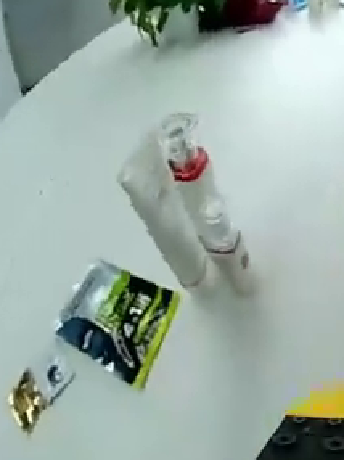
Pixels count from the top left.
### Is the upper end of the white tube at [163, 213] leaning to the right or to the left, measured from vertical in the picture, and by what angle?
Left by 25 deg.

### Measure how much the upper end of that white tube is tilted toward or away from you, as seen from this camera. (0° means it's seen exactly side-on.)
Toward by 40 deg.

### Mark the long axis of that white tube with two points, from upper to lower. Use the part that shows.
[133, 141] and [200, 283]

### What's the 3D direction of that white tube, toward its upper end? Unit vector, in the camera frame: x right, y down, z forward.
(-0.36, -0.67, -0.65)

